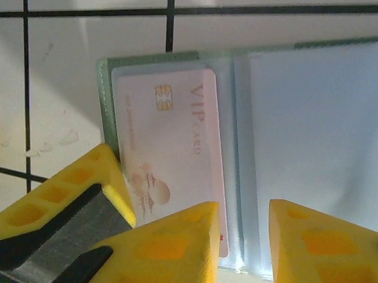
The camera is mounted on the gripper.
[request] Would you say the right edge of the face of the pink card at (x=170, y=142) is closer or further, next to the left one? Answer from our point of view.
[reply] closer
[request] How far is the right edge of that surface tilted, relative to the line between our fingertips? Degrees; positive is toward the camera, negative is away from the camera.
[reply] 17
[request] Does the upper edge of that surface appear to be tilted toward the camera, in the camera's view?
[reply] yes
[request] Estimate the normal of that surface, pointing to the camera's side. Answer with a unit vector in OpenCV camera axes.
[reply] [-0.45, 0.20, -0.87]
